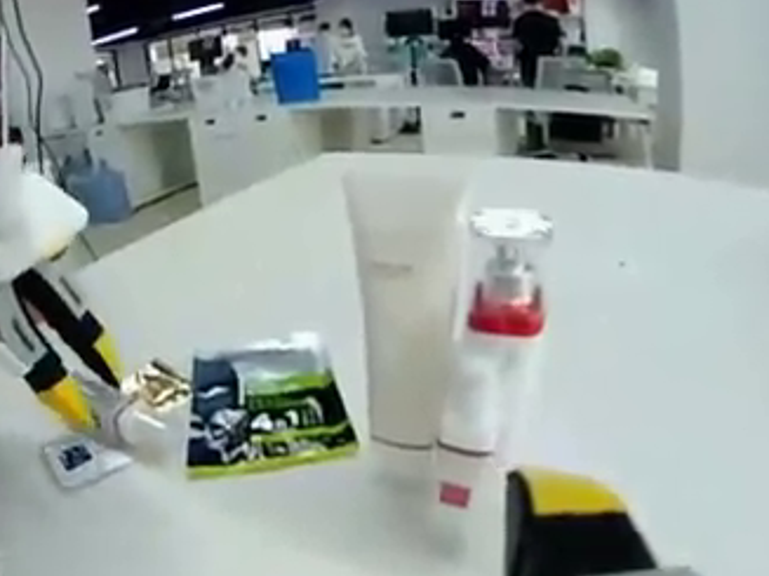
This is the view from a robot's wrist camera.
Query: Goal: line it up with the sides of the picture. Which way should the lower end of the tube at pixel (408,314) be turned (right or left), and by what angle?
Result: turn it right by 3°
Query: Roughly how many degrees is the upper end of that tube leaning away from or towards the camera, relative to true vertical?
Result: away from the camera by 4°
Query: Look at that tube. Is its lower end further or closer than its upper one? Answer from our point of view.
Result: further
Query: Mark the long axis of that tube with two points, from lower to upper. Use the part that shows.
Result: (397,454) and (411,173)
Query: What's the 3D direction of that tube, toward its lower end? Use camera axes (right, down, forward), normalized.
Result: x=-0.01, y=0.92, z=0.38
